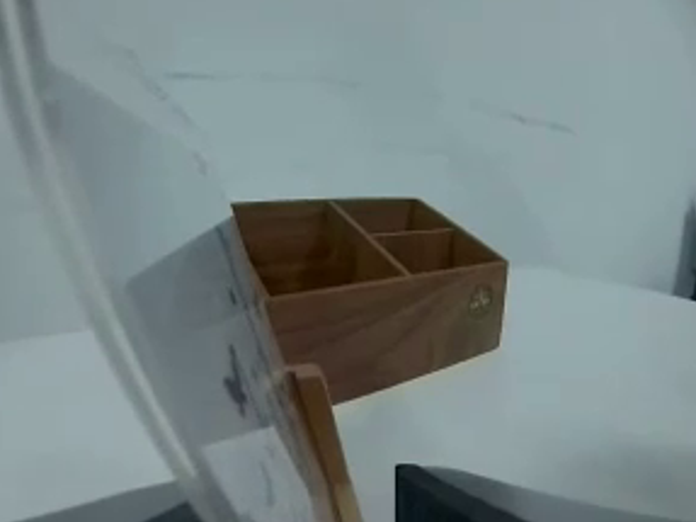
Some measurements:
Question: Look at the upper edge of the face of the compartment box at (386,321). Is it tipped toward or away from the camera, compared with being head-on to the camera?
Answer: toward the camera

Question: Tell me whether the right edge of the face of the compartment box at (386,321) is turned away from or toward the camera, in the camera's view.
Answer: away from the camera

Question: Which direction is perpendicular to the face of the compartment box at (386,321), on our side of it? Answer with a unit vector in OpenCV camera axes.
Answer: x=0.52, y=0.17, z=-0.84

